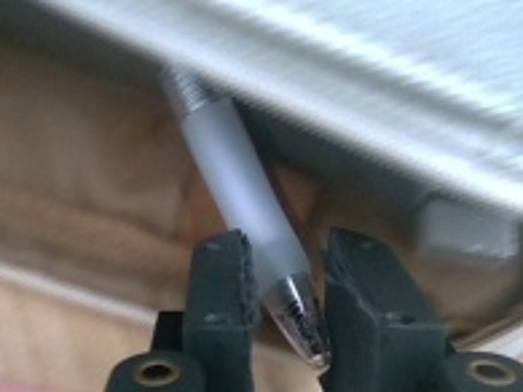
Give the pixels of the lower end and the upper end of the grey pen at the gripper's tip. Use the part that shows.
(327, 367) and (180, 61)
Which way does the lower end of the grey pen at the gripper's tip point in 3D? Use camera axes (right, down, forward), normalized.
[0.41, 0.83, -0.38]
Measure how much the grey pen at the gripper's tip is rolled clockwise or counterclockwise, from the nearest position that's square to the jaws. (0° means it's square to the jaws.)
29° counterclockwise
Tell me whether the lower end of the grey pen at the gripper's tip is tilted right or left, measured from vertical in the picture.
Right
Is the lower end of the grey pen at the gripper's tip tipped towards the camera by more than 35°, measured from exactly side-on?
No
